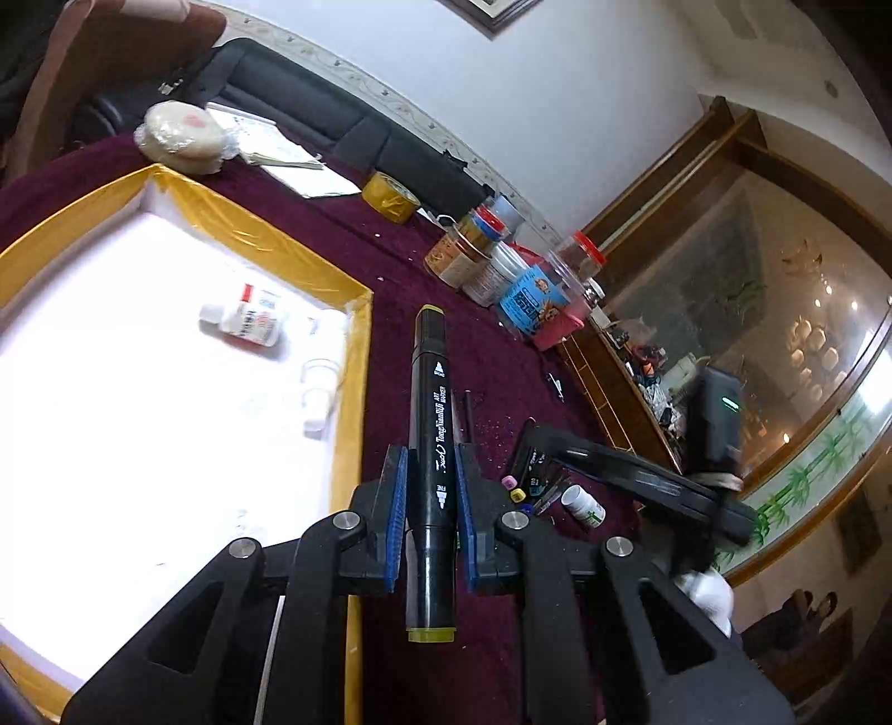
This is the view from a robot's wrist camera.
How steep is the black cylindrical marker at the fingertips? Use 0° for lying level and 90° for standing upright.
5°.

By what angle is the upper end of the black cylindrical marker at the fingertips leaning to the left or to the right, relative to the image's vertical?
0°.

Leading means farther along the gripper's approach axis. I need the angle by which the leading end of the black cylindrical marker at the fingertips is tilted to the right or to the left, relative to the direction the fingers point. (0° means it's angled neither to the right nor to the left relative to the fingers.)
0°.

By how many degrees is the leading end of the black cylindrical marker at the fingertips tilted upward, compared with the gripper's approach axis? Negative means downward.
31

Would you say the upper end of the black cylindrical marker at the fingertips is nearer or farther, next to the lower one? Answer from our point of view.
Farther.

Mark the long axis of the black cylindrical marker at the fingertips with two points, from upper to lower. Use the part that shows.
(429, 304) and (430, 643)

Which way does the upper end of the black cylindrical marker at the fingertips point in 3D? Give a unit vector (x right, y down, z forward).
[-0.04, -0.71, 0.70]

